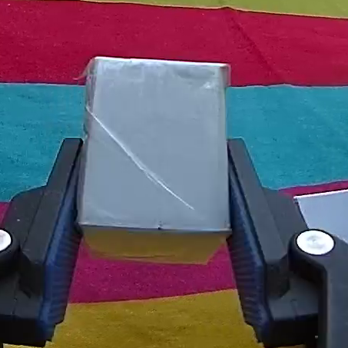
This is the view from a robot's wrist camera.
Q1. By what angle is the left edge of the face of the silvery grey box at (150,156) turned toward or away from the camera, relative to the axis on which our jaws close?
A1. Toward by 1 degree.

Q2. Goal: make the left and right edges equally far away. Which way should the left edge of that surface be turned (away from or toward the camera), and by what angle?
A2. Turn it away from the camera by 2 degrees.

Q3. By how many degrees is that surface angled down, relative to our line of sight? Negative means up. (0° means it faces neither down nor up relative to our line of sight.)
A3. -23

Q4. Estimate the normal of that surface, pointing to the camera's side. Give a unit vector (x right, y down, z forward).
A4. (0.07, -0.36, -0.93)

